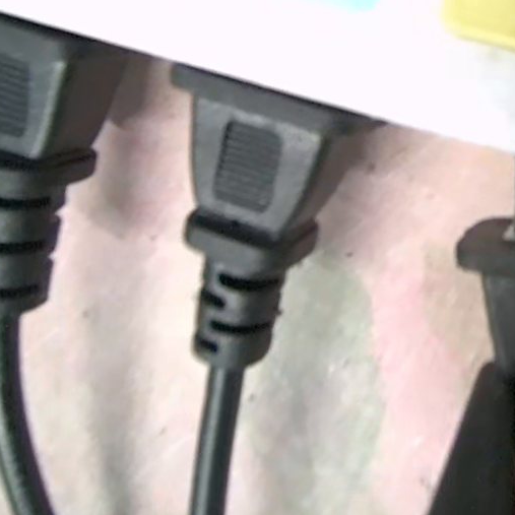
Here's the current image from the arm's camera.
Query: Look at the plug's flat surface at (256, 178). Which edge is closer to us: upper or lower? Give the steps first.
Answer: Normal (right, down, forward): x=-0.48, y=0.47, z=-0.74
Result: upper
